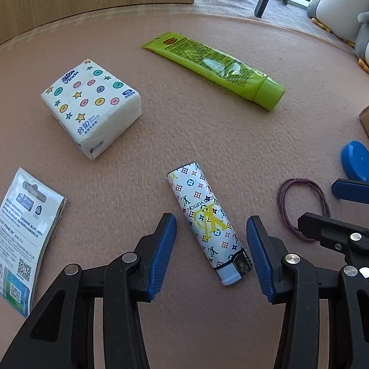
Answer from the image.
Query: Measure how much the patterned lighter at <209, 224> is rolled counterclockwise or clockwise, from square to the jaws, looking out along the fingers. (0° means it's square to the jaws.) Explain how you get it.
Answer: Ends: upper <179, 167>; lower <240, 280>
Axis, lower to upper (right, down, forward): (-0.44, -0.87, 0.21)
Fingers: (0.11, -0.35, 0.93)
Result: Counterclockwise by 32°.
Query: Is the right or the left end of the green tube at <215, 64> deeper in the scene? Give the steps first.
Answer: Ends: left <147, 35>; right <279, 101>
Axis, right to left (right, down, forward): (-0.76, -0.60, 0.25)
Result: Left.
